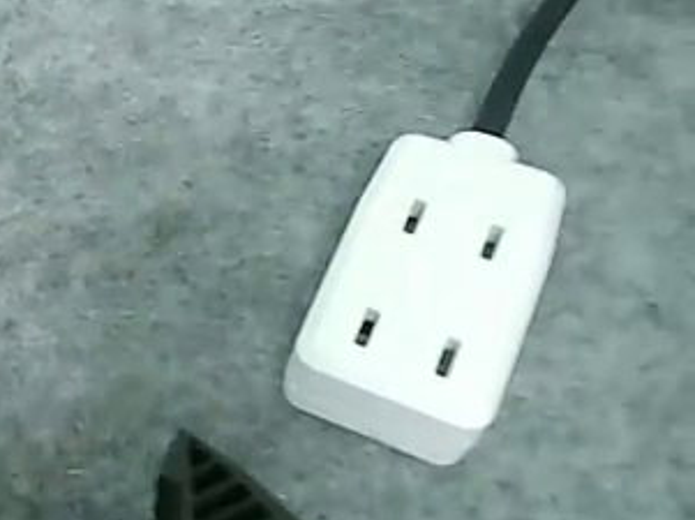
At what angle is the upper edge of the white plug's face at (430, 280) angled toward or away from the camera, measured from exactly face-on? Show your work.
Normal (right, down, forward): [0.15, -0.48, -0.86]
Result: Away by 28°
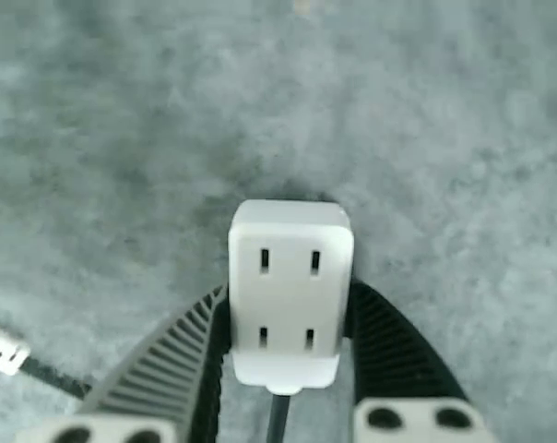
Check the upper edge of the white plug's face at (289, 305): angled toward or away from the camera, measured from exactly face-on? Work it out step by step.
Normal (right, down, forward): [-0.08, 0.35, -0.93]
Result: Toward
